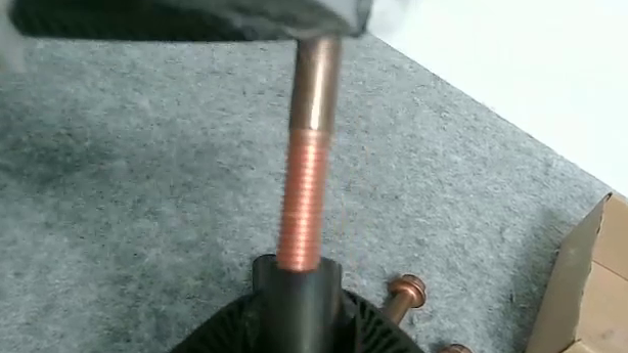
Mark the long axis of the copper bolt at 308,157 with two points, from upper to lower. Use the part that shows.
321,36 and 295,271
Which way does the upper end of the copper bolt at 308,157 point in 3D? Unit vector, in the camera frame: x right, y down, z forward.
[0.11, -0.98, -0.16]
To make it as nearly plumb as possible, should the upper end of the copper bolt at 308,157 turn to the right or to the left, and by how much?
turn it right by 13°
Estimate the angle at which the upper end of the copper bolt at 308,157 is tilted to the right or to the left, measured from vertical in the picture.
right by 6°
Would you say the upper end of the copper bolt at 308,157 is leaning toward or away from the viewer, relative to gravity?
away
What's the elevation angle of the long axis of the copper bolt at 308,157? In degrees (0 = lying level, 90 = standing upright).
59°
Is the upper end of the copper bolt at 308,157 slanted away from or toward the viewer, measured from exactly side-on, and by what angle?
toward by 8°
